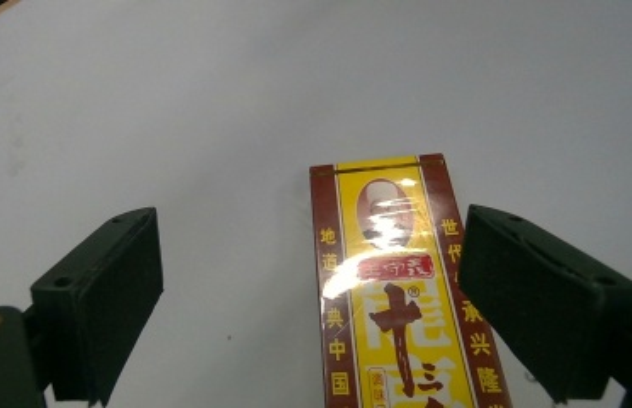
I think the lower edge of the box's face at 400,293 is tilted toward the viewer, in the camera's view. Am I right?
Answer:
Yep
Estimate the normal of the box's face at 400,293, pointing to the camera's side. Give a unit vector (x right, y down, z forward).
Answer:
[-0.06, -0.47, -0.88]
